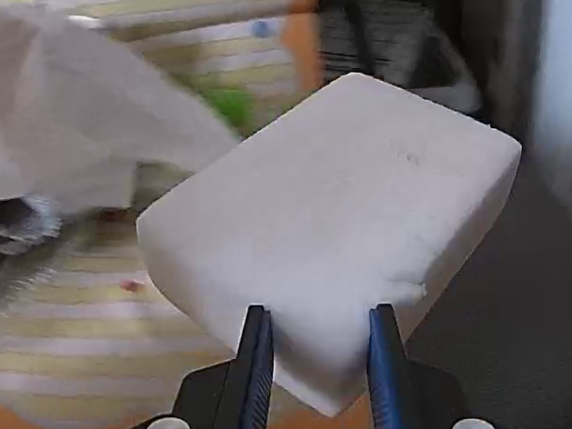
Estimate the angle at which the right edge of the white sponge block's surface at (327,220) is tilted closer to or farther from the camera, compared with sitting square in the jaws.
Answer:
4 deg closer
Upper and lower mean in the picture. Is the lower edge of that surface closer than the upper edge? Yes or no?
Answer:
yes
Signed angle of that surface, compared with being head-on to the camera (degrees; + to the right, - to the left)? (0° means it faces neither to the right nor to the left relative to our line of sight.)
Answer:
-4
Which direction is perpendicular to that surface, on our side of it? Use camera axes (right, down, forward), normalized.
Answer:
[-0.10, -0.72, -0.69]
